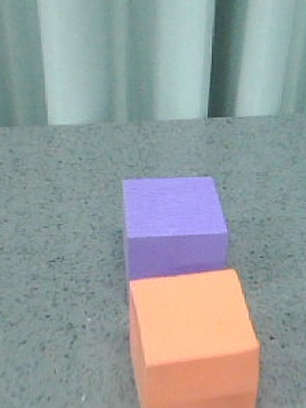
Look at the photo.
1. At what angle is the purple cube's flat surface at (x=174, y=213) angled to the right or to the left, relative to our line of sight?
Right by 3 degrees
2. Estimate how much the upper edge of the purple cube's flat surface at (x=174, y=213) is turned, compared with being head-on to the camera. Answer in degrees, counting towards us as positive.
-52
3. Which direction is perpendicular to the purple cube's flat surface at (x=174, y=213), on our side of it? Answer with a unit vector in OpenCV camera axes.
(0.01, -0.80, -0.60)
